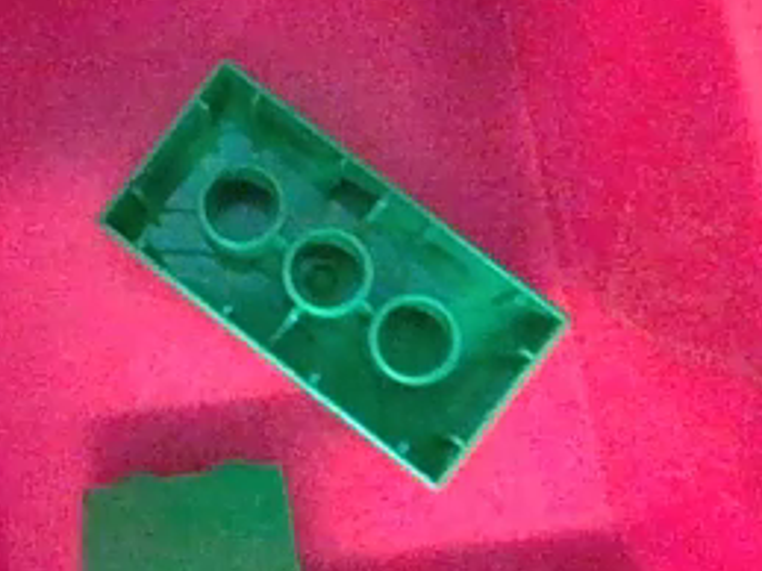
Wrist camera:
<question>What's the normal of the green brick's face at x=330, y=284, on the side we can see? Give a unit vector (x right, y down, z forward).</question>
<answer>x=0.12, y=-0.18, z=-0.98</answer>
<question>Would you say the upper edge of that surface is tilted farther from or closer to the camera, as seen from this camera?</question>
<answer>farther from the camera</answer>
